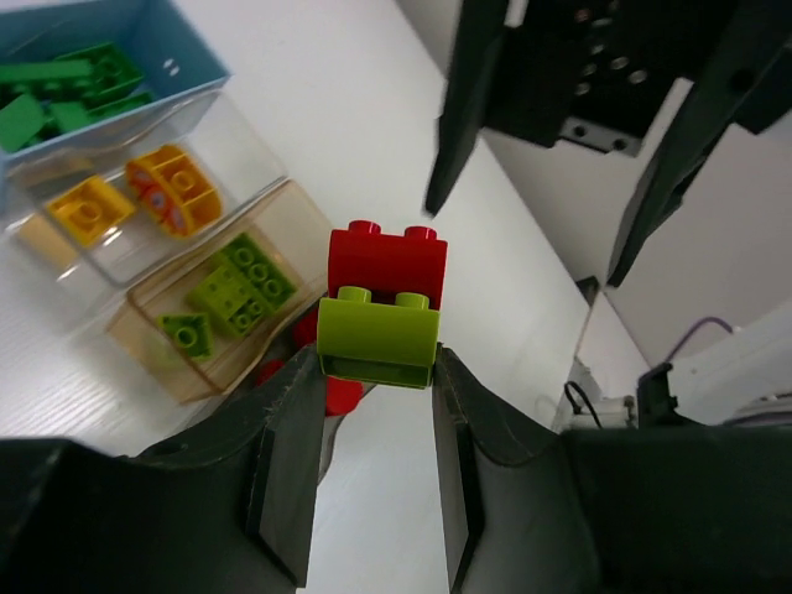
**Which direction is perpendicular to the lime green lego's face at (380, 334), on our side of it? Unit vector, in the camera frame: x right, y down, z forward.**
(-0.08, 0.09, -0.99)

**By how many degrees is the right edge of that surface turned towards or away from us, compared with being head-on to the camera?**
Towards by 6 degrees

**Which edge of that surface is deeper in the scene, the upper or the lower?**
Lower

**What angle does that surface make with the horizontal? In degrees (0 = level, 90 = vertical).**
54 degrees

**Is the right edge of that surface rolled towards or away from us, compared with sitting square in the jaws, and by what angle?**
Towards by 4 degrees

